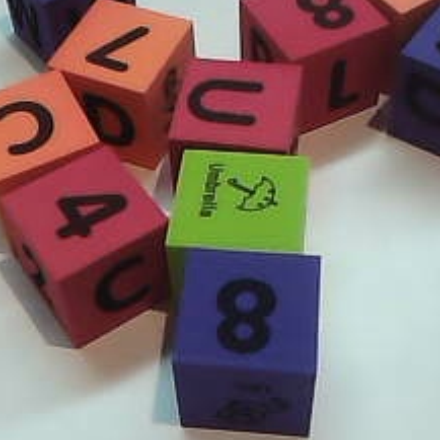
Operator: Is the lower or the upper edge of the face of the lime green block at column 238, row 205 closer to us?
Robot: The lower edge.
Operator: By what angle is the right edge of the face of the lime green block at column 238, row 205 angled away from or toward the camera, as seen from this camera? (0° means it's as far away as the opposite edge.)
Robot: 0°.
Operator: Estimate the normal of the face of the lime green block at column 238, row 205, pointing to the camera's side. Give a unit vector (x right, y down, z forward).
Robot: [-0.01, -0.62, -0.78]
